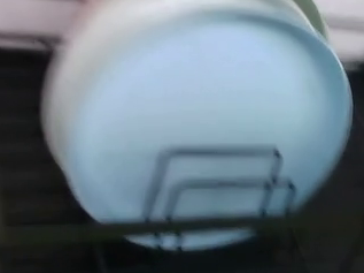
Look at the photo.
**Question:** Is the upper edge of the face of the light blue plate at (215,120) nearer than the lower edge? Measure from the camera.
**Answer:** yep

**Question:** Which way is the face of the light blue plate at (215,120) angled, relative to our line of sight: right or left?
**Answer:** right

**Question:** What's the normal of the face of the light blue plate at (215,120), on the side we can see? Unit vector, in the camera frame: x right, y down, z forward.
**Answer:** [0.26, 0.44, -0.86]

